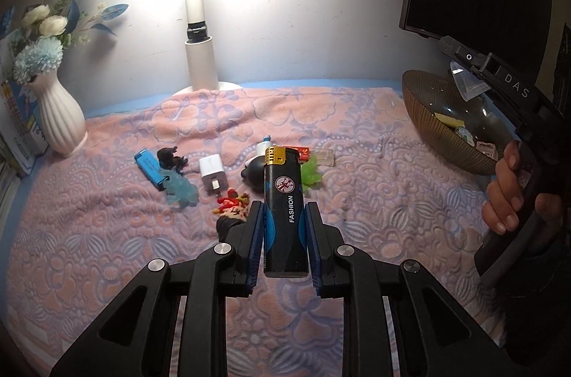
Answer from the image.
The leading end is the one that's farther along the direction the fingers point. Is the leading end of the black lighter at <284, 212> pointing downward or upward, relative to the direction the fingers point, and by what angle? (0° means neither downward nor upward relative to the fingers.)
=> Up by 41 degrees.
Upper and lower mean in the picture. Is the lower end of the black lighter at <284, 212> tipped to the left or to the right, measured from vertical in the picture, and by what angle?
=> Right by 1 degree.
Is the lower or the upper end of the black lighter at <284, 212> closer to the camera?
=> Lower.
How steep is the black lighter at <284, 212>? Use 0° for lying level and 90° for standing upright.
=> 12 degrees.
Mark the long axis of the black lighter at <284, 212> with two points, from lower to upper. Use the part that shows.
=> <285, 278> and <282, 145>
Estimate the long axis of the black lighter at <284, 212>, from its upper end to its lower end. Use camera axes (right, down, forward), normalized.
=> [0.03, 0.91, -0.41]
